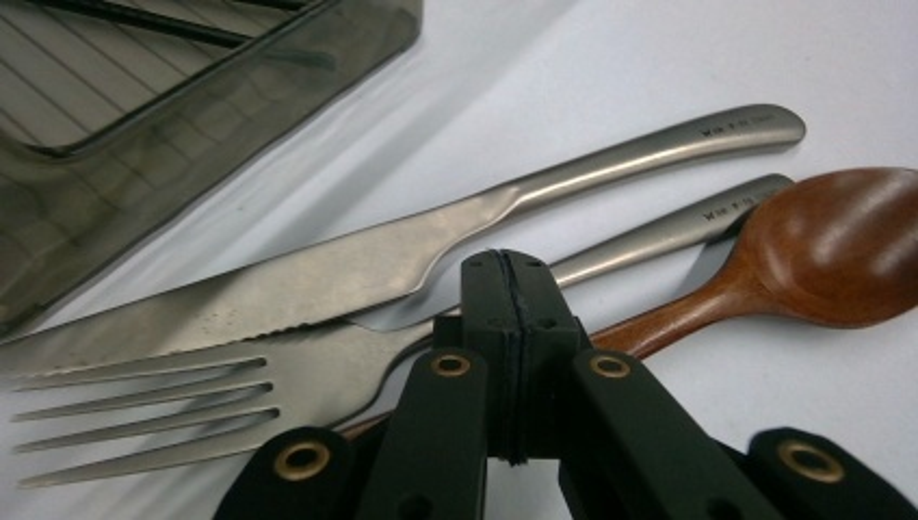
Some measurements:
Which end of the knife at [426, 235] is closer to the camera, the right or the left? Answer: left
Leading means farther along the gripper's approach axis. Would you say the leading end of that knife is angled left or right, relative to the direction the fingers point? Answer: right
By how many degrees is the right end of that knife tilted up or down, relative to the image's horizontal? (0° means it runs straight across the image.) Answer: up by 20 deg
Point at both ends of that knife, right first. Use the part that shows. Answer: [796, 98] and [23, 386]
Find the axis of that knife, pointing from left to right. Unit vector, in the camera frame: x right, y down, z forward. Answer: x=0.89, y=-0.35, z=0.28
